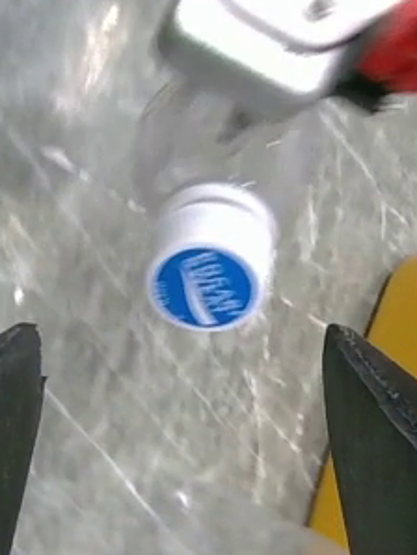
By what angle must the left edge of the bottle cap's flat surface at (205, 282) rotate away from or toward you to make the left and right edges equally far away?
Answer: turn it toward me by 8 degrees
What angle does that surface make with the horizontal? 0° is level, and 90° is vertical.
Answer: 47 degrees
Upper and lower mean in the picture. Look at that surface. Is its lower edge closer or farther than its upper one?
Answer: farther
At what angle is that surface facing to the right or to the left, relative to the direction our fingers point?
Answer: left by 6 degrees
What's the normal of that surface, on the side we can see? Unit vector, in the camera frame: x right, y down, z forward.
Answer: [-0.11, 0.57, -0.82]
